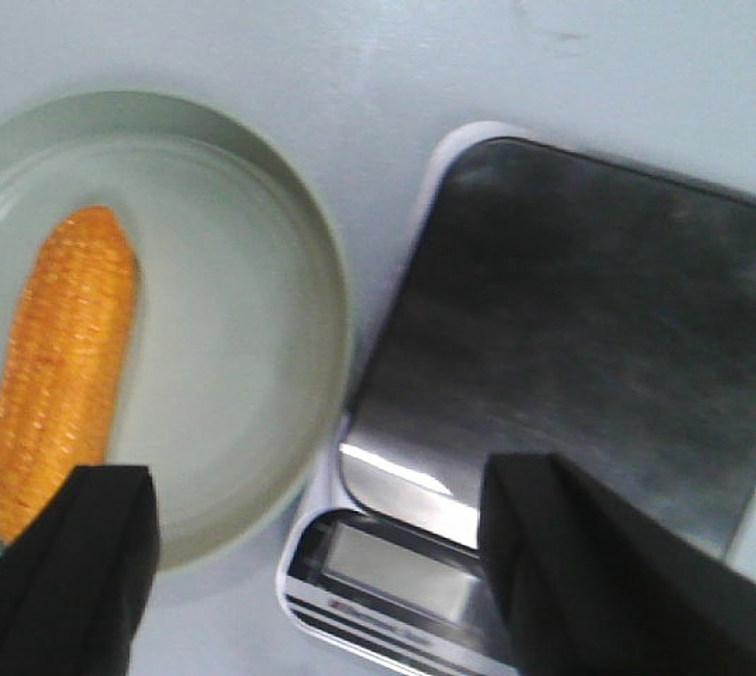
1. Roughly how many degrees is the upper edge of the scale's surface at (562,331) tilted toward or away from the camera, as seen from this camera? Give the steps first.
Normal (right, down, forward): x=-0.03, y=0.04, z=-1.00
Result: 2° toward
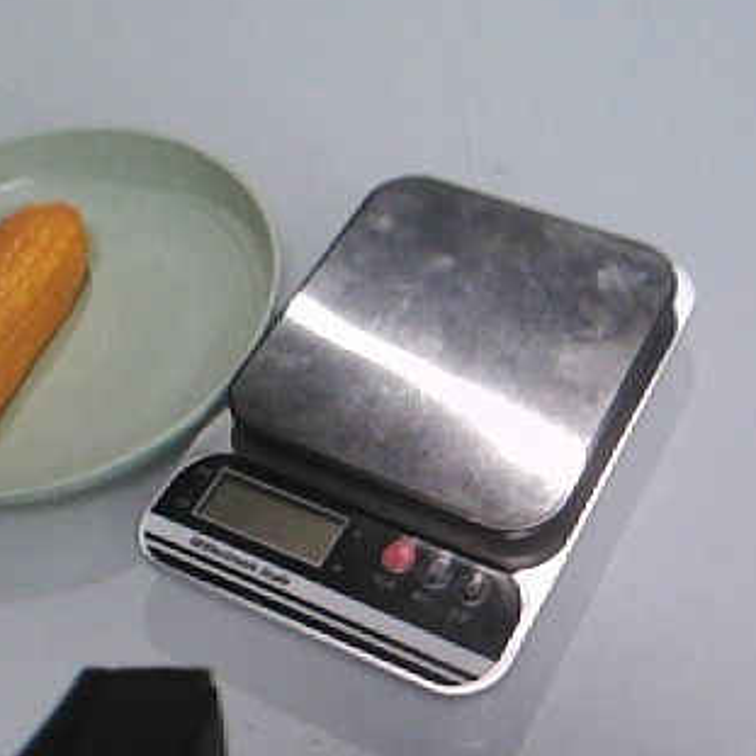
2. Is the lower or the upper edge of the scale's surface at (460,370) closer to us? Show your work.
Normal (right, down, forward): x=-0.13, y=-0.61, z=-0.78
Result: Lower
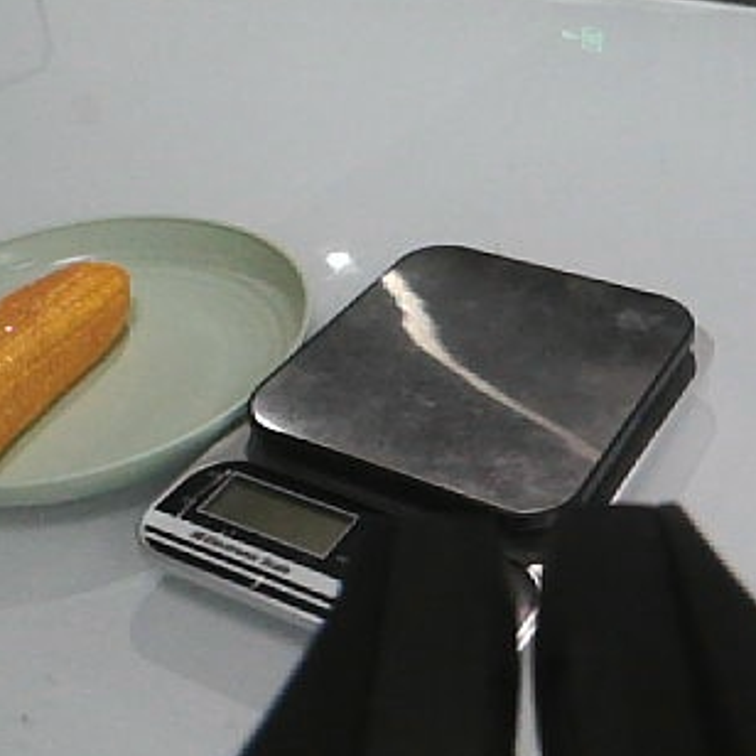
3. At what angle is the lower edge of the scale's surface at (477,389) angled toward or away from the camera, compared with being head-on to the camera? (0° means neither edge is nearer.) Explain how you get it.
Normal (right, down, forward): x=-0.10, y=-0.80, z=-0.60
Result: 52° toward
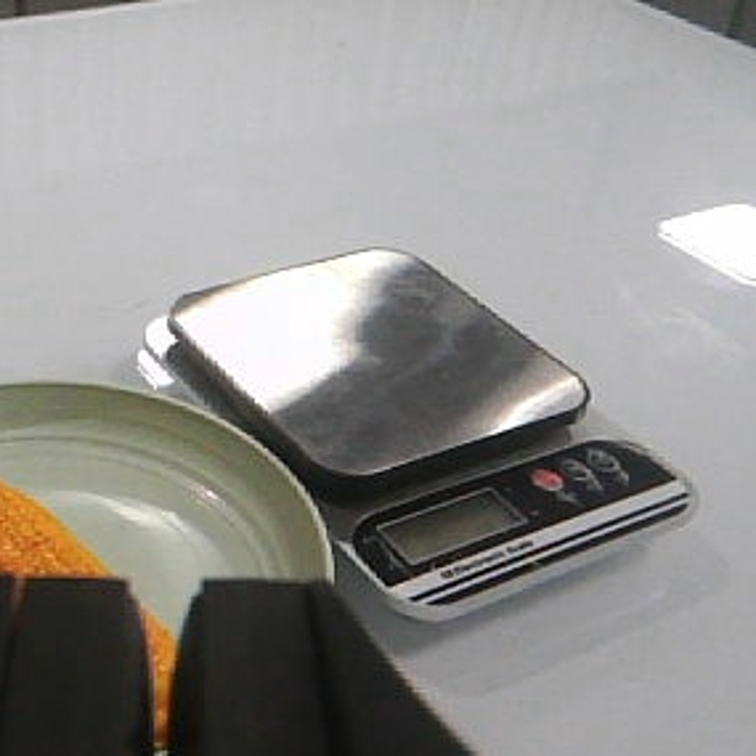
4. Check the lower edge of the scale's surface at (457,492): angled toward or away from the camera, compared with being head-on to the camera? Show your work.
Normal (right, down, forward): x=0.22, y=-0.76, z=-0.61
Result: Toward
